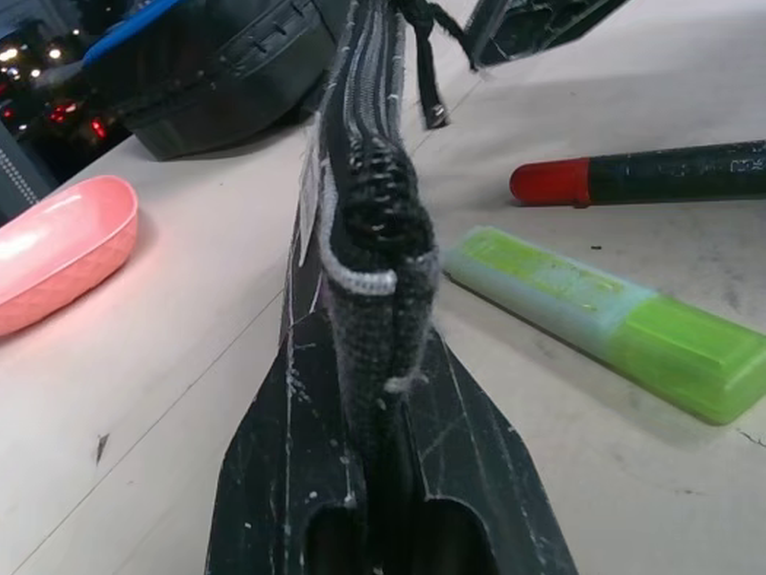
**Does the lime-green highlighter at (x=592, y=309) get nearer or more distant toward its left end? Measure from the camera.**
More distant.

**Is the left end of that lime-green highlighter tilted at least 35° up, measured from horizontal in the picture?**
Nope.

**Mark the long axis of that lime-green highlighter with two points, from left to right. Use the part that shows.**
(x=454, y=239) and (x=763, y=396)

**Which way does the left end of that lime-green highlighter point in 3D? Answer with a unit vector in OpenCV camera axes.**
[-0.52, -0.38, 0.76]

